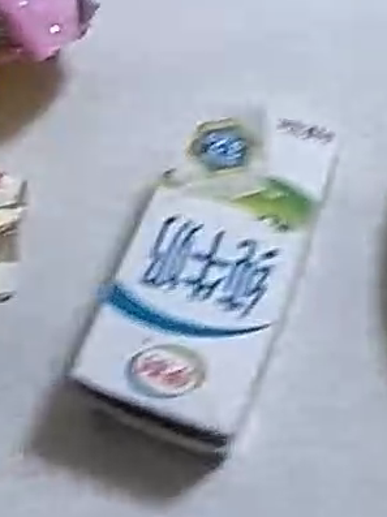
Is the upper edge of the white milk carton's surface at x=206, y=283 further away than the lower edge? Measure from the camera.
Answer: Yes.
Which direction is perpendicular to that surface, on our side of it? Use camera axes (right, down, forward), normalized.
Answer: (-0.01, -0.41, -0.91)
